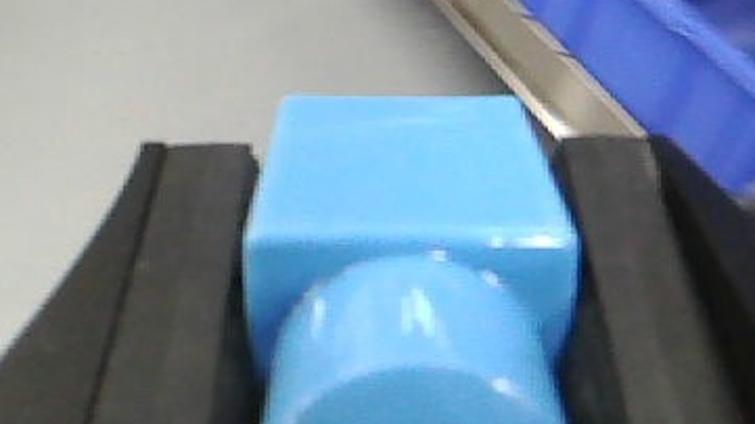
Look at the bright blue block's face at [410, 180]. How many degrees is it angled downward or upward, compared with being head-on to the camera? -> 57° upward
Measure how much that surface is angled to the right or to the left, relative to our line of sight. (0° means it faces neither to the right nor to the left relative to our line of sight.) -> 5° to the right
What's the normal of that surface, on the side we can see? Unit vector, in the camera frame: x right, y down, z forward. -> (0.03, -0.82, -0.57)
